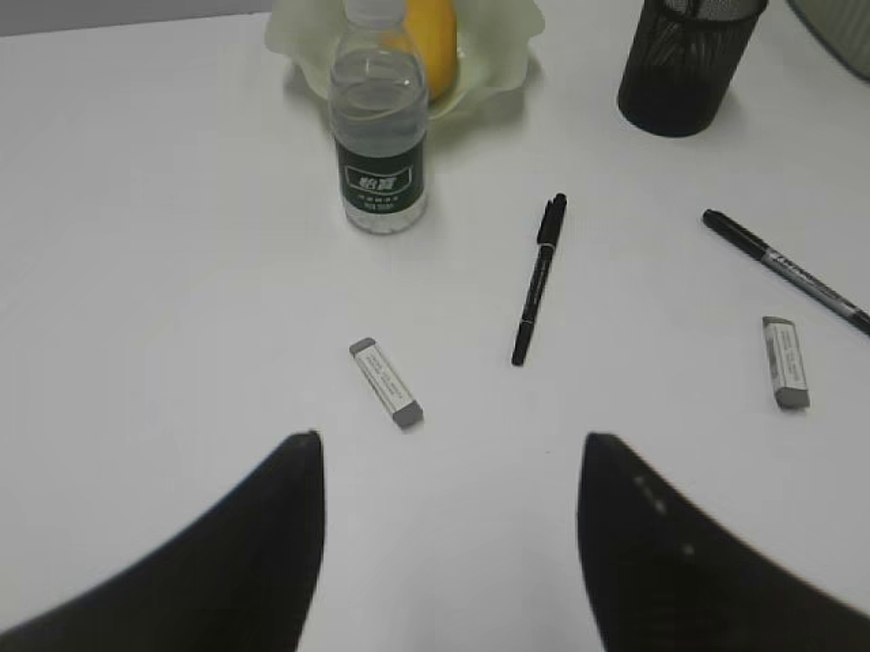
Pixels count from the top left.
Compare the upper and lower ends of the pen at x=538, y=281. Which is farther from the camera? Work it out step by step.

Ends: lower x=517, y=366; upper x=560, y=194
Axis, upper to lower (right, down, forward): x=-0.28, y=0.82, z=-0.51
Result: upper

